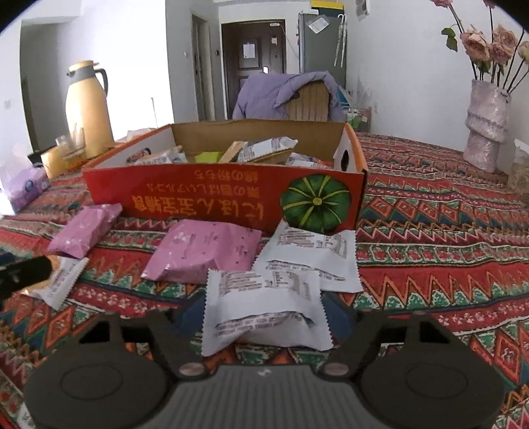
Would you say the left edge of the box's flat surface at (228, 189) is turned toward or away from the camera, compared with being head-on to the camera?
Away
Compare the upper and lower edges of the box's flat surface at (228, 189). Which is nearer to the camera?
Upper
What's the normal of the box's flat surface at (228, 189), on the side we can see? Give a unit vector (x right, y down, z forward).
x=-0.23, y=0.56, z=-0.79
